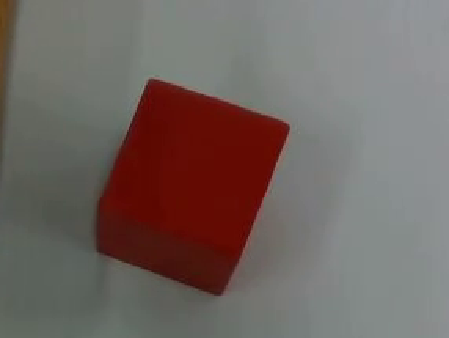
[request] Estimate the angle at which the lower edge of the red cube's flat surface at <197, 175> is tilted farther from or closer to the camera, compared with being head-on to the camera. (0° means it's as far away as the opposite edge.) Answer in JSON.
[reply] {"direction": "closer", "degrees": 21}
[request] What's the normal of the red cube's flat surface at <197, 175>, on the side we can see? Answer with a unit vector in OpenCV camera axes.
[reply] x=0.13, y=-0.37, z=-0.92
